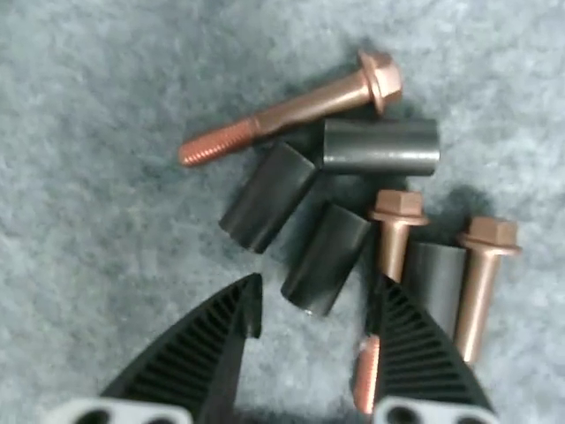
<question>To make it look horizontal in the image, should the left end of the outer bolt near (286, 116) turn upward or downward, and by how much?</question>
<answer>Turn it 21 degrees up</answer>
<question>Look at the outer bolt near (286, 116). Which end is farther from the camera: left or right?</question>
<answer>Left</answer>
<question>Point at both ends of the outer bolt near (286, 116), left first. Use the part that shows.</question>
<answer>(177, 157) and (399, 72)</answer>
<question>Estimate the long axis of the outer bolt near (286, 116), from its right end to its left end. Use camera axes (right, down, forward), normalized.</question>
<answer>x=-0.93, y=0.31, z=0.22</answer>
